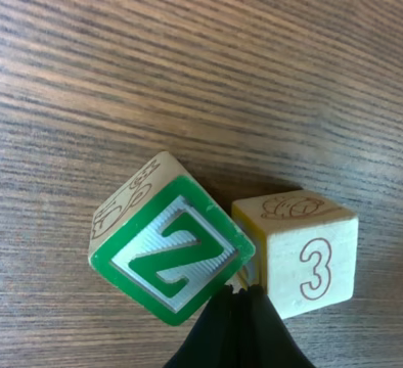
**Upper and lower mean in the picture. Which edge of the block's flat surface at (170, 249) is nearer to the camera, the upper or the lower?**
The upper edge.

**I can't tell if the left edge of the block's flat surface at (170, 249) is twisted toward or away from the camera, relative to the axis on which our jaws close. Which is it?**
Toward the camera.

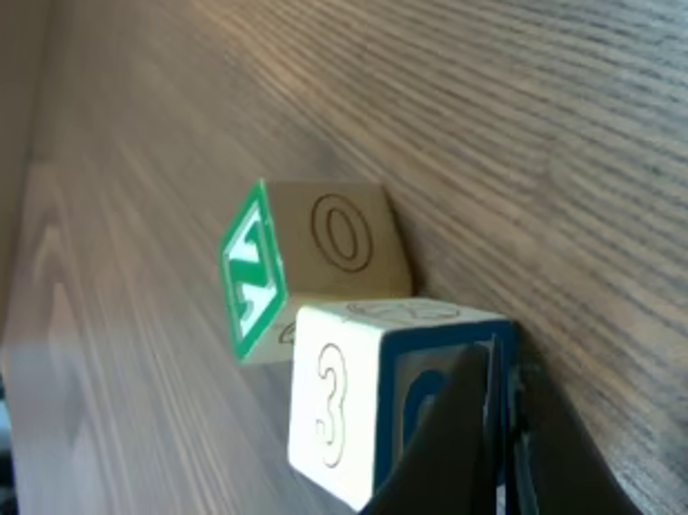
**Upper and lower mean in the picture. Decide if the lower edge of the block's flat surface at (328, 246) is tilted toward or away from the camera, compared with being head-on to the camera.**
Toward the camera.

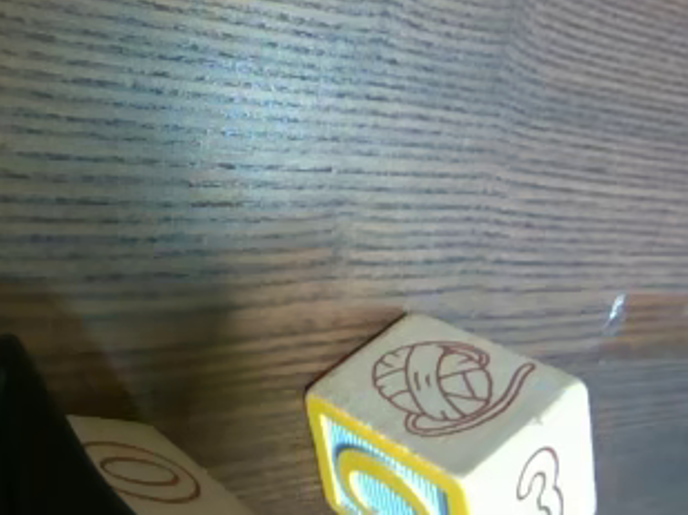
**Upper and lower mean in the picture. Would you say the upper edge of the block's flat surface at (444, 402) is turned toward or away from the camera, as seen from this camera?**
Away from the camera.

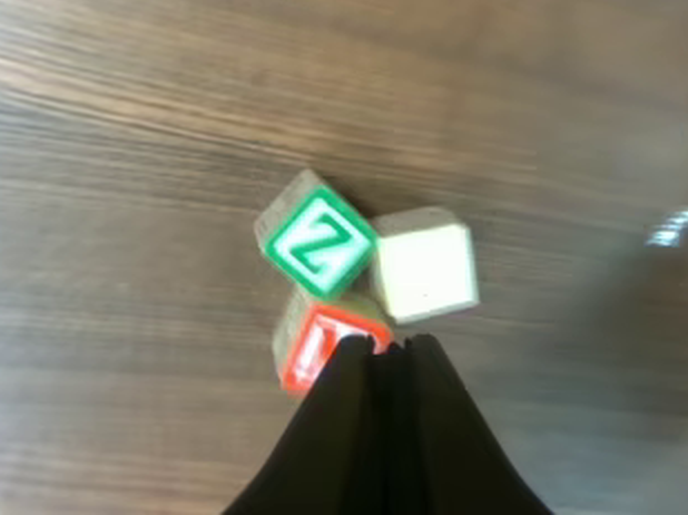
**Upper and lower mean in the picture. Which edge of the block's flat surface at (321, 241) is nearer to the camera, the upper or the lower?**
The upper edge.

